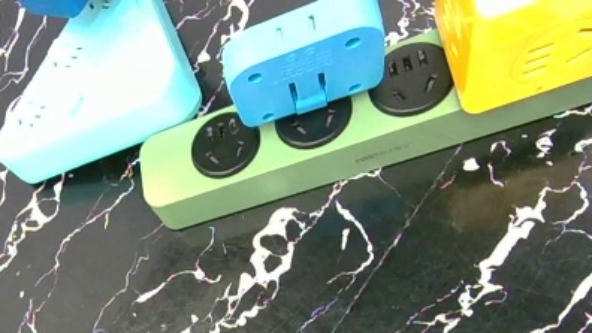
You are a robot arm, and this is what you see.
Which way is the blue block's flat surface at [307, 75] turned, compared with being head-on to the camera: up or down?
Down

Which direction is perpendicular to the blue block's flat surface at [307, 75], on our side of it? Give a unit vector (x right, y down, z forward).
x=0.23, y=0.88, z=-0.41

